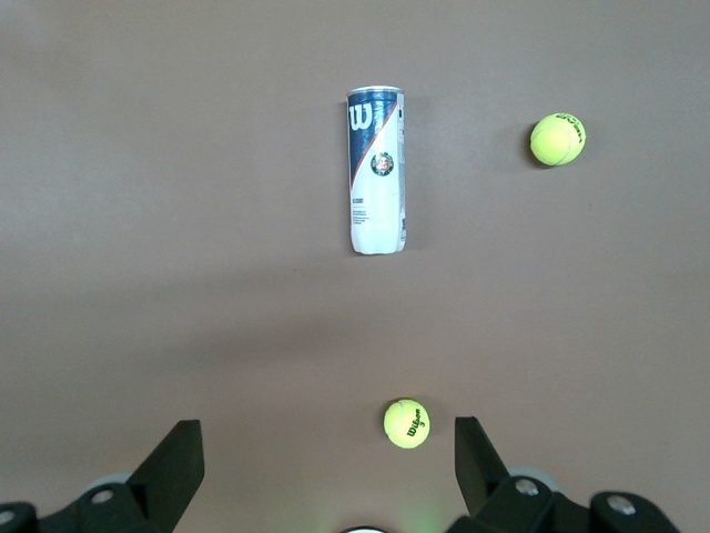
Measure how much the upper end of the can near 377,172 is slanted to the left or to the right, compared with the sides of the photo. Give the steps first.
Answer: Ends: upper 375,85; lower 379,253
Result: Left by 1°.
